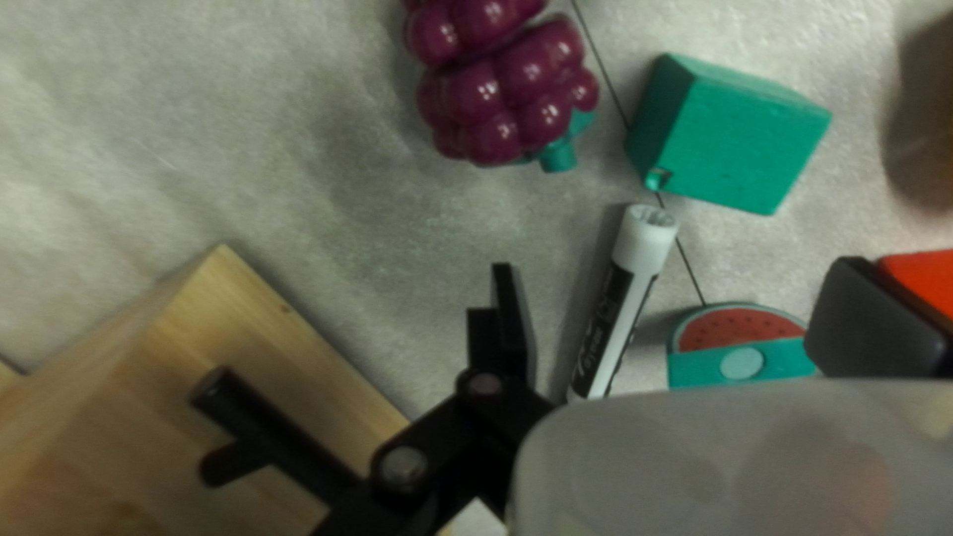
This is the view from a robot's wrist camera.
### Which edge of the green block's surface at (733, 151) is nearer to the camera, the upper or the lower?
The upper edge

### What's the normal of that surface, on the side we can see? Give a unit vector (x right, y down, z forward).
[-0.03, 0.53, -0.85]

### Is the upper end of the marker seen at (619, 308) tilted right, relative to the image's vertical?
Yes

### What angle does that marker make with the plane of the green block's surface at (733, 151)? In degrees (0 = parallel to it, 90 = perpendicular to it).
2°

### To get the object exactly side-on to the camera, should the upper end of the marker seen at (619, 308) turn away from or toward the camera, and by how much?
Turn it 35° away from the camera

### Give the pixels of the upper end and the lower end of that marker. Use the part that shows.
(656, 207) and (581, 406)

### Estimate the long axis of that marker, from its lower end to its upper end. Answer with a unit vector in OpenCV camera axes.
[0.14, -0.82, -0.55]

